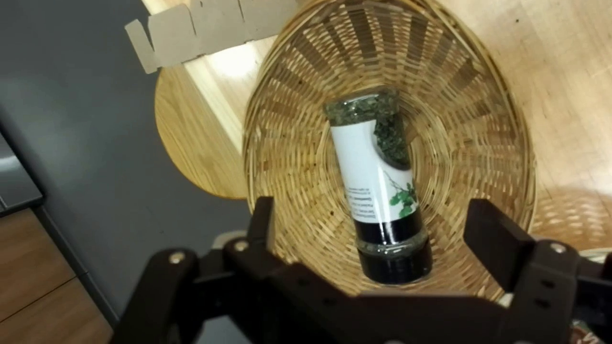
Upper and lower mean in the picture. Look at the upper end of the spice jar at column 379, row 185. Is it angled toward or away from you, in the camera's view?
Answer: toward
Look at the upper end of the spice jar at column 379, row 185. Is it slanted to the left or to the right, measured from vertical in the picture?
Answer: left
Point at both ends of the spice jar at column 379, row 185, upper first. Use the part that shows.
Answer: column 358, row 91 and column 401, row 283
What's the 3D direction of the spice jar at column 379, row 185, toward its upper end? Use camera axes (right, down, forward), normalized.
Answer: [-0.26, -0.95, -0.20]
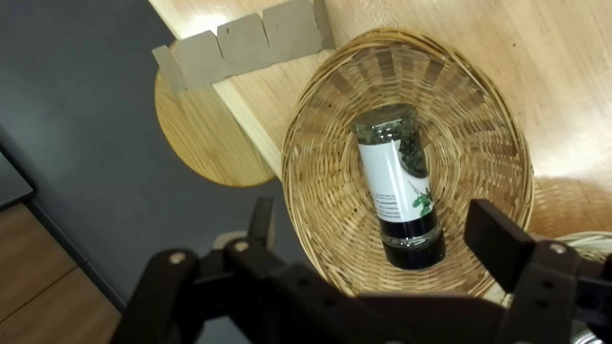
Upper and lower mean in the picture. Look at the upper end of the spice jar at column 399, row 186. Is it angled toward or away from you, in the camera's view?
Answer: toward
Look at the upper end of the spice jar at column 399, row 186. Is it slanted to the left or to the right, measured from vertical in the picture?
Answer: left
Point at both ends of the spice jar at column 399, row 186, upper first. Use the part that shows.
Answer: column 380, row 107 and column 420, row 268
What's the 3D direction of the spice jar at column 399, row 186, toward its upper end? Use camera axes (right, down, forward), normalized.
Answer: [-0.30, -0.91, -0.29]
